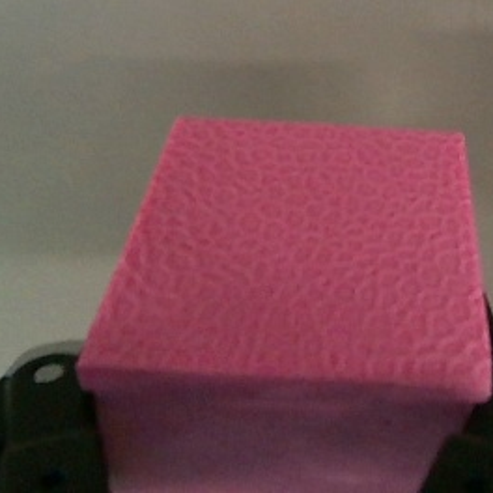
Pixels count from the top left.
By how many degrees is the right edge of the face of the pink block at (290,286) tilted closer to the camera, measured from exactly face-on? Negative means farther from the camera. 1
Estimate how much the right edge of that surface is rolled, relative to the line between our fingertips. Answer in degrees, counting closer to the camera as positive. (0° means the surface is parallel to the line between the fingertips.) -4
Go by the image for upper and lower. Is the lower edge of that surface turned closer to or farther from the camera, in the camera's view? Closer
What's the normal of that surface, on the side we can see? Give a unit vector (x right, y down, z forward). (-0.05, -0.65, -0.75)
